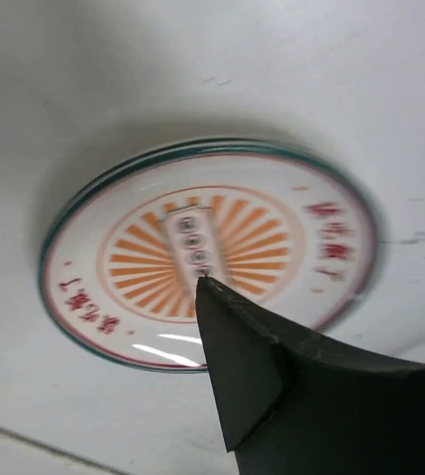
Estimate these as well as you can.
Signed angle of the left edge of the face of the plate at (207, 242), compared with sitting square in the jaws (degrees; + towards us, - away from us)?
1
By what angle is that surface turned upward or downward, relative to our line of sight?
42 degrees downward
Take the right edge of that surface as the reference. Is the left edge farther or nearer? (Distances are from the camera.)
nearer
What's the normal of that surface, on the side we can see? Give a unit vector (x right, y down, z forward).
[0.22, 0.64, -0.73]
